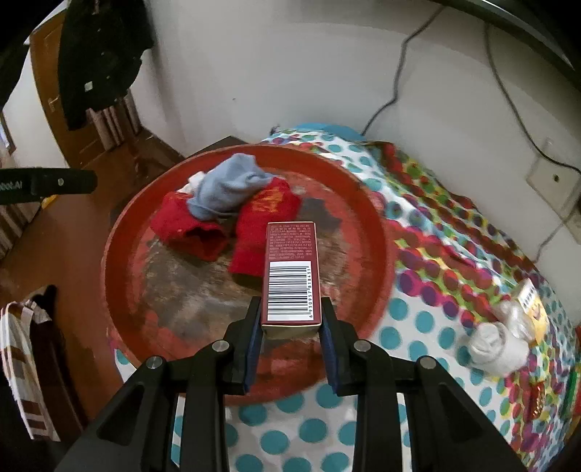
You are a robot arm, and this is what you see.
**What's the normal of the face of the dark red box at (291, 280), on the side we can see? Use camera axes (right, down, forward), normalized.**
(-0.02, -0.60, -0.80)

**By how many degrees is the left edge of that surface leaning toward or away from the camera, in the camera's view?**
away from the camera by 1°

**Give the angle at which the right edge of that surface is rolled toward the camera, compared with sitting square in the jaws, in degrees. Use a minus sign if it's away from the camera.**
1

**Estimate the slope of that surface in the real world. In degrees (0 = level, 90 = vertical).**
2°

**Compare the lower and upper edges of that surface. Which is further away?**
the upper edge

